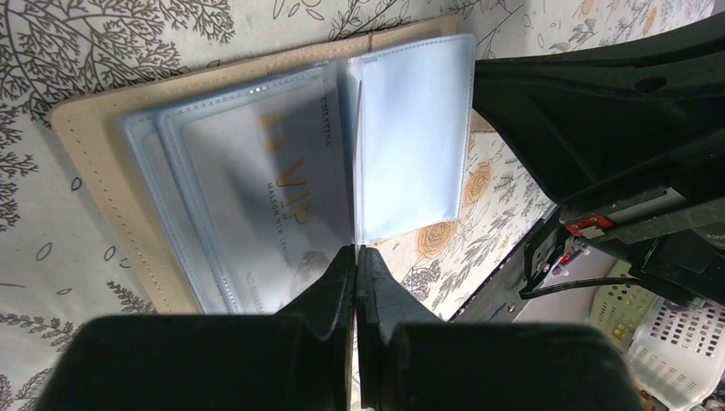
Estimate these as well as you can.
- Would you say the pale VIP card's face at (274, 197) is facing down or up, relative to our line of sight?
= down
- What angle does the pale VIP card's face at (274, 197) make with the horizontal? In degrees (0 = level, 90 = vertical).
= 1°
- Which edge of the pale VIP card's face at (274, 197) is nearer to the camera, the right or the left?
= the left edge
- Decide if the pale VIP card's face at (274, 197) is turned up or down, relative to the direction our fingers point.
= up
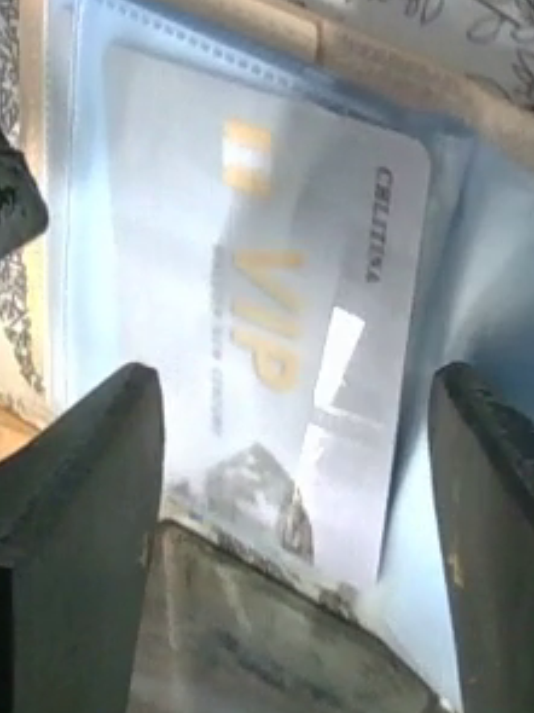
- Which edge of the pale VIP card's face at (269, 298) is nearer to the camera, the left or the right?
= the right edge
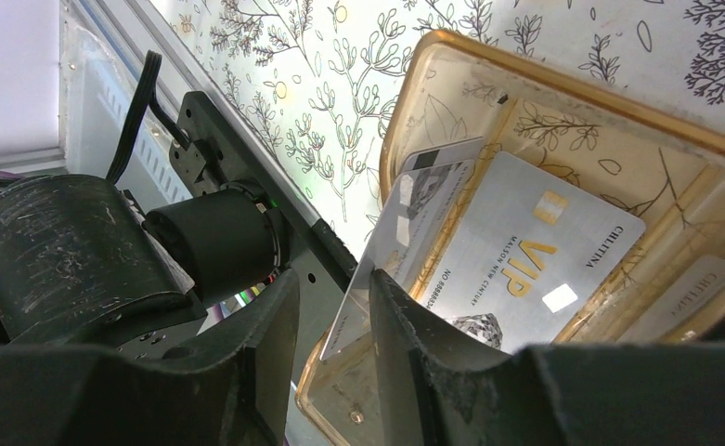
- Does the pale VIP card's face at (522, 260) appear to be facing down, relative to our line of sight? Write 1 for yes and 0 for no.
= 1
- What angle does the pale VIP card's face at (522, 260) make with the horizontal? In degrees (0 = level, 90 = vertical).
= 1°
